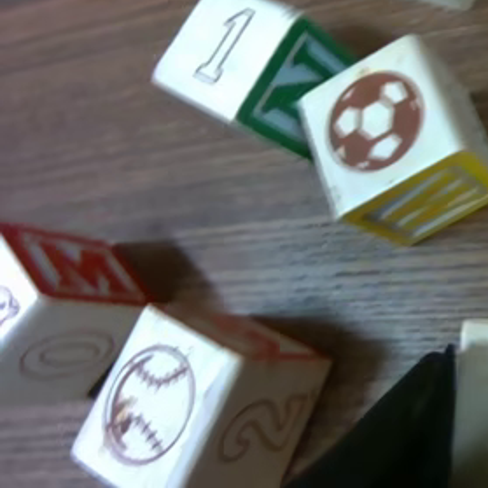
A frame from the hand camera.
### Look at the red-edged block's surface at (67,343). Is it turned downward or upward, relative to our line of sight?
down

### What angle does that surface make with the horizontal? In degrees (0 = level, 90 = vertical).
90°

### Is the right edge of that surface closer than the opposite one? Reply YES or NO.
NO

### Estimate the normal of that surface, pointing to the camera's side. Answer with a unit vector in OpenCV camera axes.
x=0.50, y=0.59, z=-0.63

